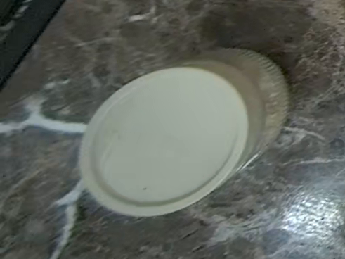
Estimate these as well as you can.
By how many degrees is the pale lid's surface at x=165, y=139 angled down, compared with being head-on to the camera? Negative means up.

16

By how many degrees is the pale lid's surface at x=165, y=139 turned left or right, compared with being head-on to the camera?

Left by 26°.

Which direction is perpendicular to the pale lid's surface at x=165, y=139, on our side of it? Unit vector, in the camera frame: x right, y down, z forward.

[-0.42, 0.23, -0.88]

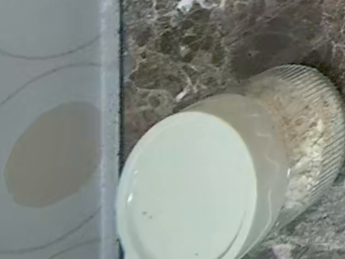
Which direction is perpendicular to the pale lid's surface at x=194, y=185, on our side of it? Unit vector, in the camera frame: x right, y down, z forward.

[-0.70, 0.28, -0.66]

